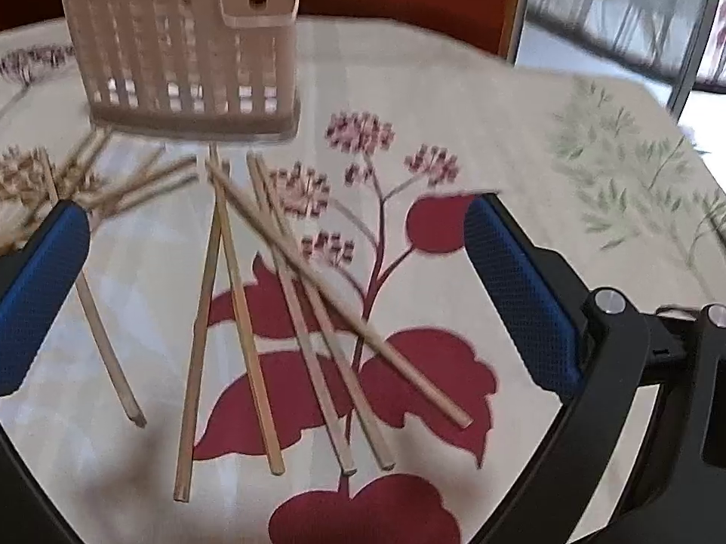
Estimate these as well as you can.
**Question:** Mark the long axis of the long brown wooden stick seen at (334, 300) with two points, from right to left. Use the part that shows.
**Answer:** (469, 425) and (206, 163)

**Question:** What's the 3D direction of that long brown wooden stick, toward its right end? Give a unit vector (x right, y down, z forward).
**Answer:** x=0.67, y=0.63, z=-0.38

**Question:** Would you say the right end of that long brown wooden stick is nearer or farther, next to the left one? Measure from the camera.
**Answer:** nearer

